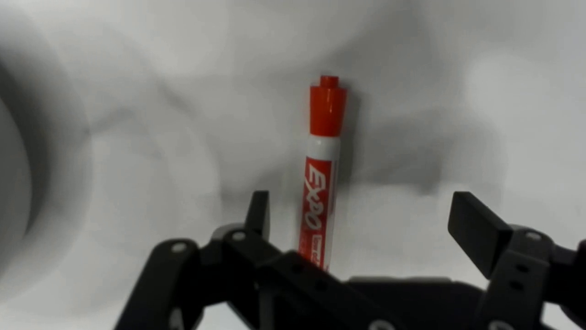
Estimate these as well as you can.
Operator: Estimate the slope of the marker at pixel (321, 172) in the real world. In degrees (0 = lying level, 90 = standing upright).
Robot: 3 deg.
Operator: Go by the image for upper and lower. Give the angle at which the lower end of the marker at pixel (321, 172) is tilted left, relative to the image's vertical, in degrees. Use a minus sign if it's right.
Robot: 5
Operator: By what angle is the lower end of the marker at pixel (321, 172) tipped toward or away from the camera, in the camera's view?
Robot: Away from the camera by 14 deg.
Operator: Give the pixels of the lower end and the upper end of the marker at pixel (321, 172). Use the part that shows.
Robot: (312, 268) and (329, 76)
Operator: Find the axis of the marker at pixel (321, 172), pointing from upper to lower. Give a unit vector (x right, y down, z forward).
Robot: x=-0.07, y=0.98, z=0.20
